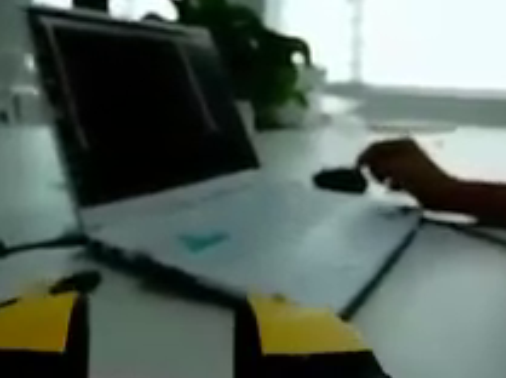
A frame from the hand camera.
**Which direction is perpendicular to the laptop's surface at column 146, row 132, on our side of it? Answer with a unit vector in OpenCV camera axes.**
x=0.80, y=-0.32, z=-0.50

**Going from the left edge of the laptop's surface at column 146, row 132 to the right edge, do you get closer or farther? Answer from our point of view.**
farther

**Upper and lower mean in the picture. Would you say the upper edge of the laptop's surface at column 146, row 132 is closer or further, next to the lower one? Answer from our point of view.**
further

